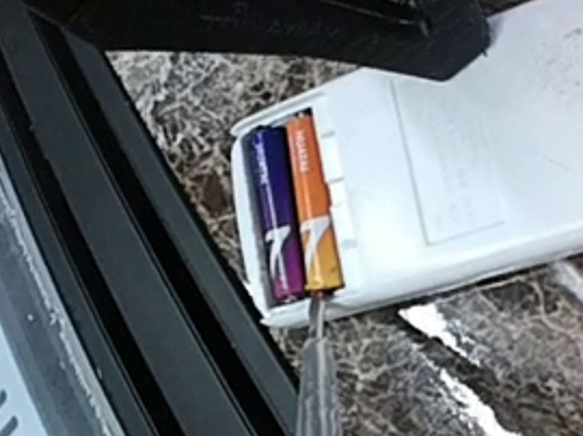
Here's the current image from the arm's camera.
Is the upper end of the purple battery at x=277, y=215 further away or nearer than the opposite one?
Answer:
further away
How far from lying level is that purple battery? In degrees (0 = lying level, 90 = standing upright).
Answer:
1 degree
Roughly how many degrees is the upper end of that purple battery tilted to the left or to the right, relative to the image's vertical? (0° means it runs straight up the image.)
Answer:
9 degrees to the left
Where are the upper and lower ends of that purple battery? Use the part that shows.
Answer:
x=262, y=128 and x=291, y=302
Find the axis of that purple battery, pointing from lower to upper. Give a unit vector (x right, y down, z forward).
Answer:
(-0.16, -0.95, 0.28)
